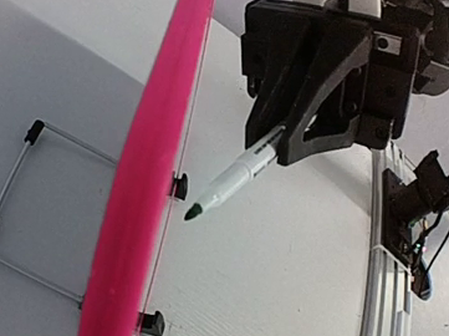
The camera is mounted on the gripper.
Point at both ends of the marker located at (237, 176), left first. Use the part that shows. (186, 220) and (286, 130)
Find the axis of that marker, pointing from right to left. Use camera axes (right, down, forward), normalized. (-0.55, 0.46, -0.70)
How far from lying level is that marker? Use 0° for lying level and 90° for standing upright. 7°
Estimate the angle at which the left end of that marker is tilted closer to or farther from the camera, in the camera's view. 46° closer to the camera
